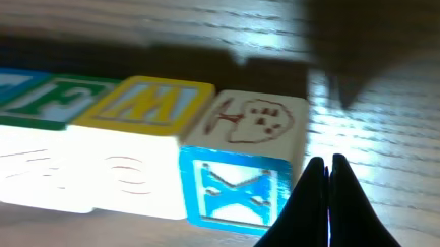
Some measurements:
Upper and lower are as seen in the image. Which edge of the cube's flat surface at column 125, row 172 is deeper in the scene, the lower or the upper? The lower edge
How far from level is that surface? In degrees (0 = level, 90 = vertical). 3°
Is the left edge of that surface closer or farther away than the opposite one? Farther away
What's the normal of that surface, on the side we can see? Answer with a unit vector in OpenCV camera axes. (-0.35, 0.51, -0.78)
